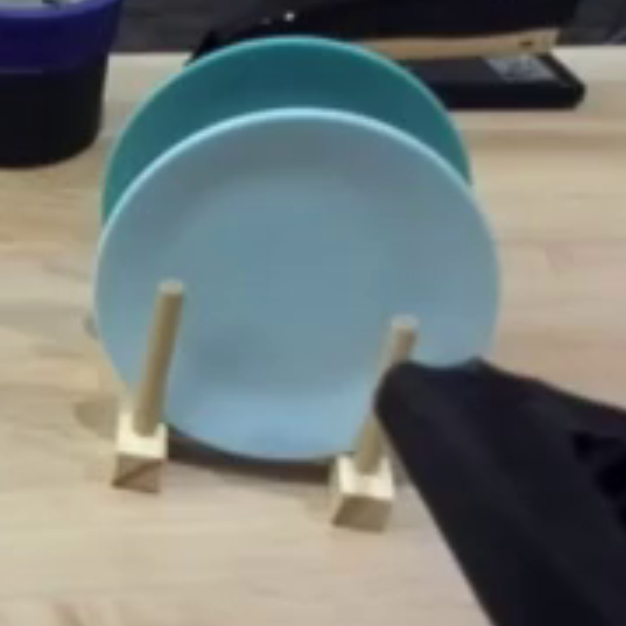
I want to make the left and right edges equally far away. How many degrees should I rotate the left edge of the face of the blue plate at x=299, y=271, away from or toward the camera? turn it 8° away from the camera
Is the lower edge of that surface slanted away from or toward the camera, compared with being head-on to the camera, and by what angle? 24° away
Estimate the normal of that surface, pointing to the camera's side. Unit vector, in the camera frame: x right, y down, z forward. x=0.14, y=0.43, z=-0.89
